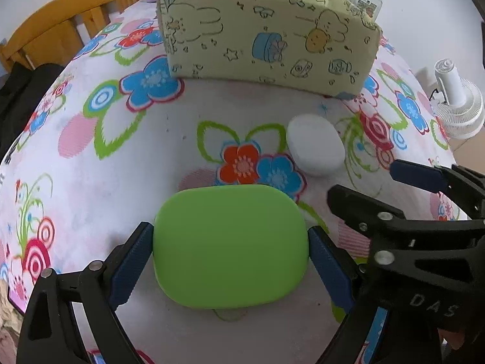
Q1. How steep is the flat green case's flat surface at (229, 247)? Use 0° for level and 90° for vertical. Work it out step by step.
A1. Normal (right, down, forward): x=0.07, y=-0.35, z=-0.93
Up: x=0.09, y=-0.35, z=-0.93
Result: 1 deg

